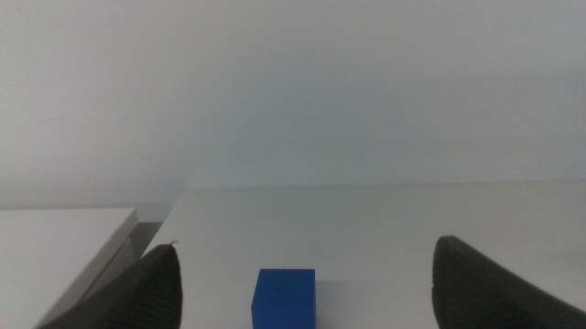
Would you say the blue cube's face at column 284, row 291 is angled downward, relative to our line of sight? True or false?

False.

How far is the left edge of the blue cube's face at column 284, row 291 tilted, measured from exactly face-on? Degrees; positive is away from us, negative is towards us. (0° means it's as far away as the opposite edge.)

5

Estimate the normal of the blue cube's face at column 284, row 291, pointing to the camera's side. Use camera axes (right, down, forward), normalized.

[-0.05, -0.87, -0.48]

